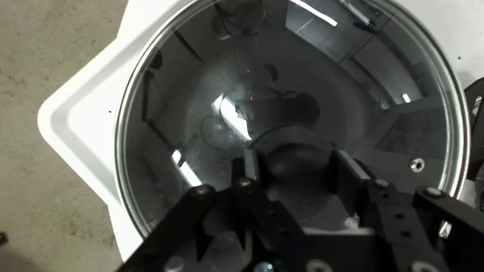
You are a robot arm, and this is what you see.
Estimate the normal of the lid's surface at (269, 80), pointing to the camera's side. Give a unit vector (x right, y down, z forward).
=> x=-0.01, y=0.10, z=-0.99
